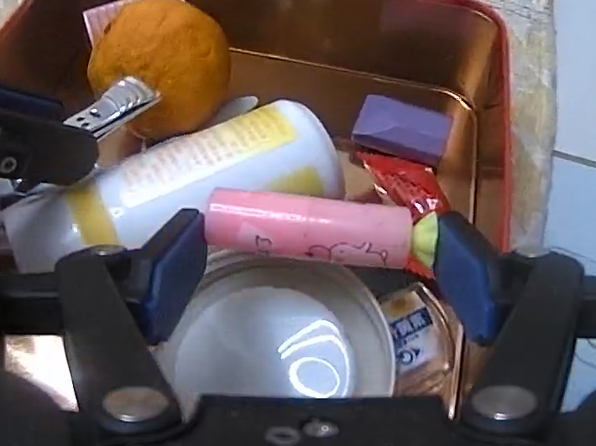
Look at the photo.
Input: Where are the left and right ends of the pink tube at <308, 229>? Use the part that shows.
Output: <205, 213> and <411, 242>
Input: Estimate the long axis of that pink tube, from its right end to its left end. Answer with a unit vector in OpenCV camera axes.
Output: x=-0.99, y=-0.14, z=0.10
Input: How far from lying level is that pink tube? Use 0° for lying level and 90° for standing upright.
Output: 2°.
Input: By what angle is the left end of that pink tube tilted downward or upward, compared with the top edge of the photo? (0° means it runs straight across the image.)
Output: 8° up.
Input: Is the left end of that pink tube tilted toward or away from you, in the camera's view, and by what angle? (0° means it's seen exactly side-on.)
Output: 5° away.
